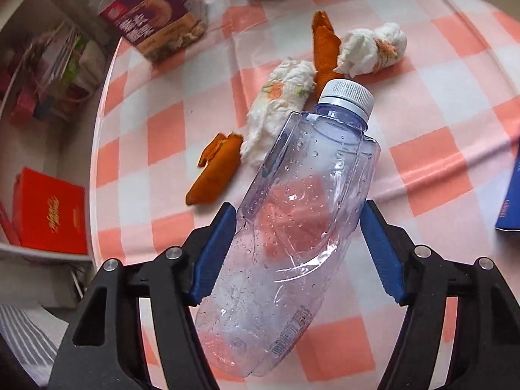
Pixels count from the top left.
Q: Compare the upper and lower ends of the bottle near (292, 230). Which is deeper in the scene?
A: Lower
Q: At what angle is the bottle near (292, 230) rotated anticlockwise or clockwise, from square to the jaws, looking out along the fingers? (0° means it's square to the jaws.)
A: Clockwise by 23°
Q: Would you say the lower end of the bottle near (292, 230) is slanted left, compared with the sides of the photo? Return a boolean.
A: True
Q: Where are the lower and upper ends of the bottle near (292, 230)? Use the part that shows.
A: (229, 373) and (350, 80)
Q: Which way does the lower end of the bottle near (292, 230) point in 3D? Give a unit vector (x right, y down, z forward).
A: x=-0.38, y=0.92, z=0.07
